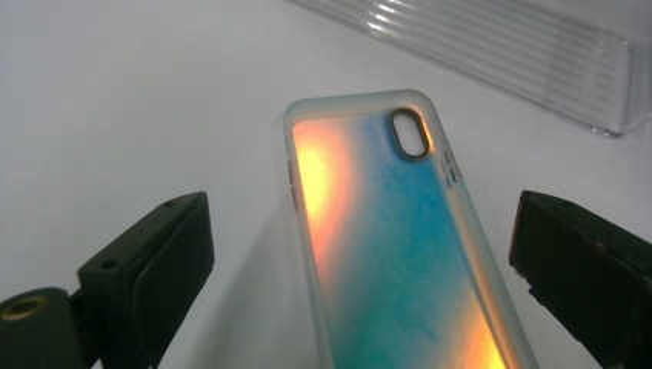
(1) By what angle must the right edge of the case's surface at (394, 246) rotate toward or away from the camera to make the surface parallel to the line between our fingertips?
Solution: turn it 6° toward the camera
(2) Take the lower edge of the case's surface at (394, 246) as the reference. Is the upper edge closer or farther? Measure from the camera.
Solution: farther
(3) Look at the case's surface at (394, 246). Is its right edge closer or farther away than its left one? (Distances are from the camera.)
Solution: farther away
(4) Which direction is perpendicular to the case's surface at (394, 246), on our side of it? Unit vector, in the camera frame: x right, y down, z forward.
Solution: (0.10, -0.46, -0.88)
